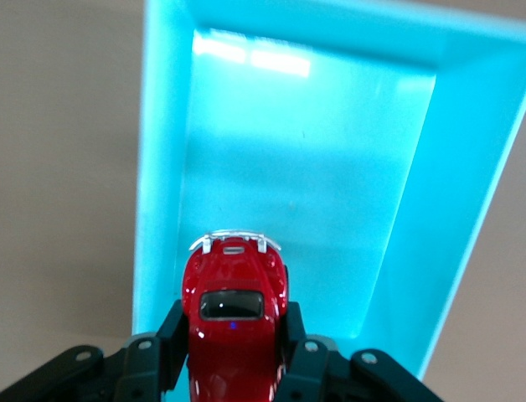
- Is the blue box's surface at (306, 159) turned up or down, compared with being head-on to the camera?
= Down.
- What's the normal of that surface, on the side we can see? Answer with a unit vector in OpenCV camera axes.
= [0.04, 0.29, -0.96]
